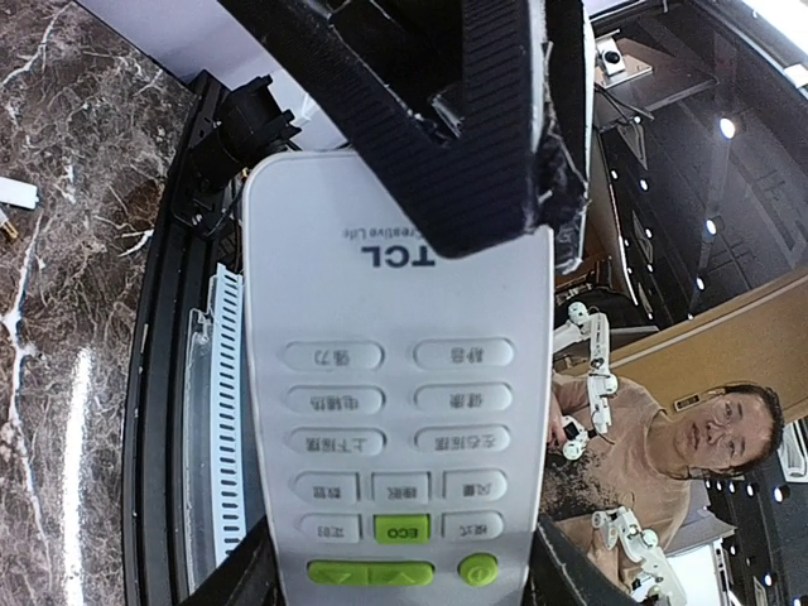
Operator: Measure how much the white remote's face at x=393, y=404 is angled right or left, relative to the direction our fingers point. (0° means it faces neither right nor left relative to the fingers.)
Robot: 0°
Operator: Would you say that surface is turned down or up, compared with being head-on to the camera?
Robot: Down
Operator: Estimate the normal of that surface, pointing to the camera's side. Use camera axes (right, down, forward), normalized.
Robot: (0.01, 0.09, -1.00)
